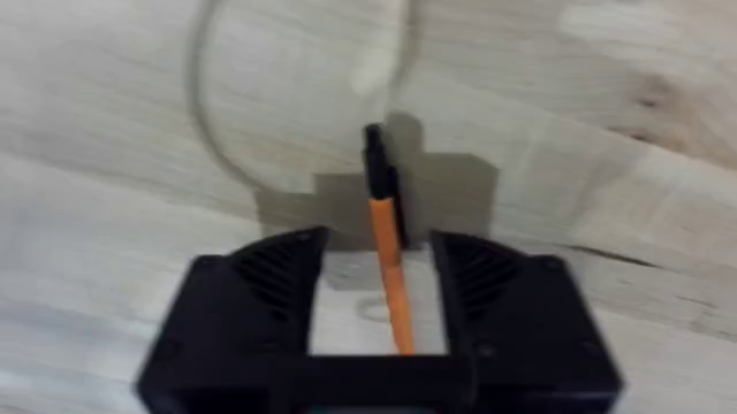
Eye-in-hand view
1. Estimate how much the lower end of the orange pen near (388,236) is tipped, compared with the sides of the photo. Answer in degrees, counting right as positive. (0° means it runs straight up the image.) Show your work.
Ends: lower (404,354); upper (373,124)
Result: 8
